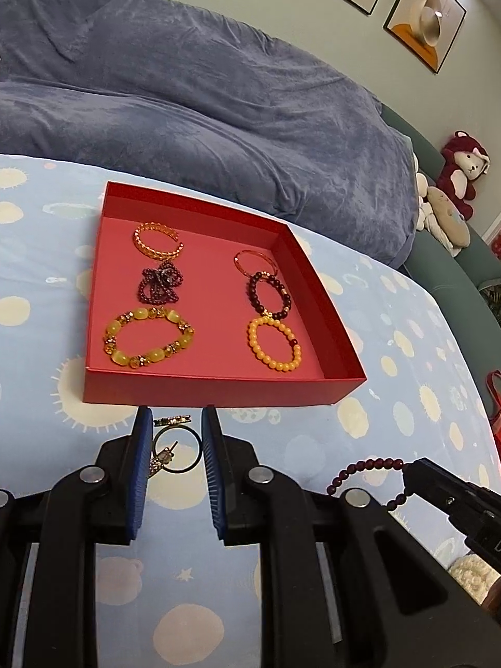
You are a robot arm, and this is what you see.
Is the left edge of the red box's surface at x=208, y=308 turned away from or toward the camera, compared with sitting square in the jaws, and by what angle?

Toward the camera by 16°.

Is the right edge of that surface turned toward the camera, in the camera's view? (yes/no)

No.

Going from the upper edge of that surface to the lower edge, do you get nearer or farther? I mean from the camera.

Nearer.

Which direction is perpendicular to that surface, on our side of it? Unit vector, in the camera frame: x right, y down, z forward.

[0.46, -0.59, -0.67]

